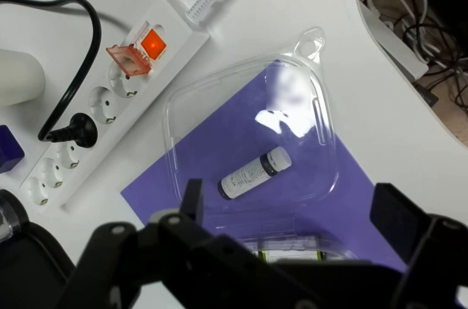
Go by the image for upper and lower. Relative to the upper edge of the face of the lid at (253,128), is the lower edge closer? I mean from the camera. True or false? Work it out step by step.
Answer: Normal (right, down, forward): x=-0.35, y=0.25, z=-0.91
Result: False
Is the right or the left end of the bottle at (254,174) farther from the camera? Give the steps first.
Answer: Ends: left (220,194); right (287,153)
Axis, right to left (right, down, forward): x=-0.76, y=0.51, z=0.39
Result: The left end
